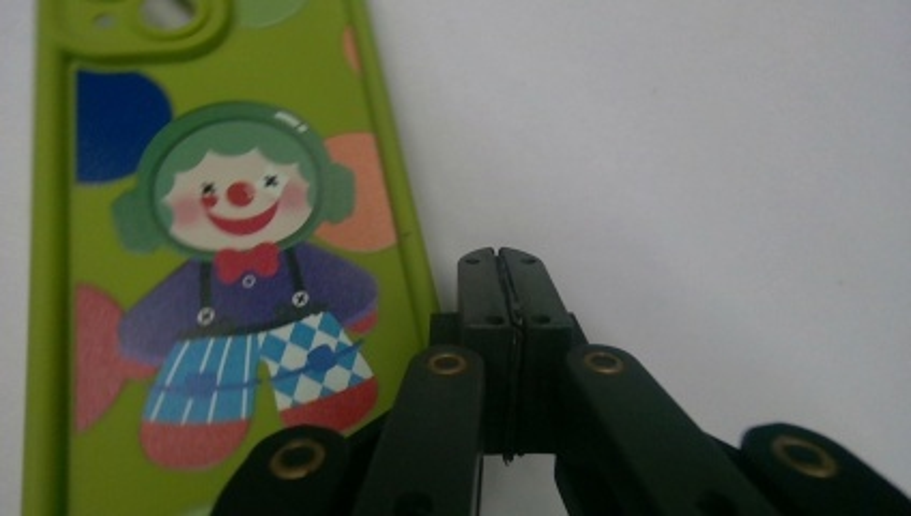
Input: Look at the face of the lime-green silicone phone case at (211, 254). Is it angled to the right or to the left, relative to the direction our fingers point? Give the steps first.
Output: Normal (right, down, forward): x=0.16, y=-0.29, z=-0.94
Fingers: x=-0.01, y=-0.31, z=0.95
Result: To the right
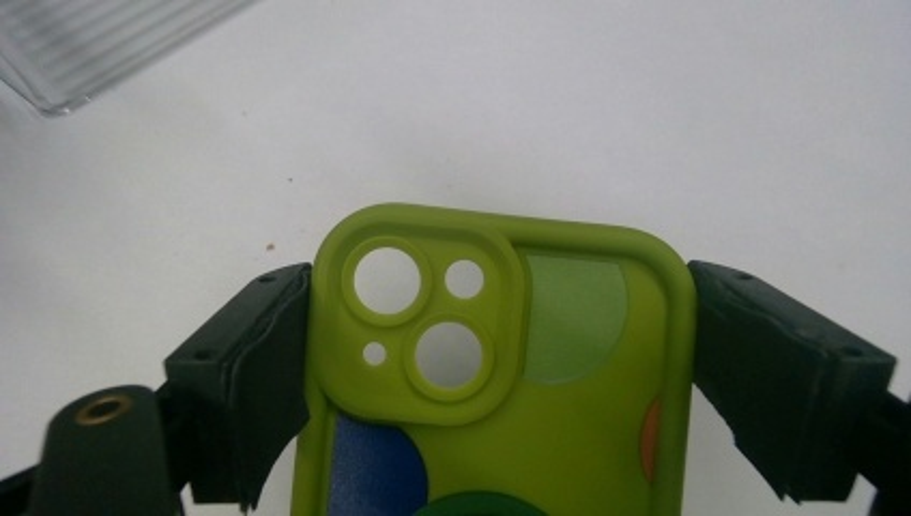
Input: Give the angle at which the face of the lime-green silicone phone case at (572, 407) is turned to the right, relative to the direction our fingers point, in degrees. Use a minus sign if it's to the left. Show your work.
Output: Normal (right, down, forward): x=0.00, y=0.02, z=-1.00
Fingers: x=-0.01, y=-0.31, z=0.95
Result: -1
